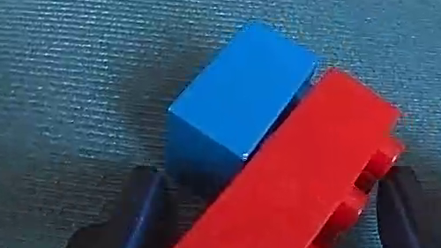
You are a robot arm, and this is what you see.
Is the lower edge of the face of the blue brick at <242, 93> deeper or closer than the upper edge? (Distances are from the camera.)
closer

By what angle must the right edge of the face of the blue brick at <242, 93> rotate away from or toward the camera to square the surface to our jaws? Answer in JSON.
{"turn": "toward", "degrees": 5}

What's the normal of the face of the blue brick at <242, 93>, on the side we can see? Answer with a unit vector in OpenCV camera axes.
(0.03, -0.47, -0.88)

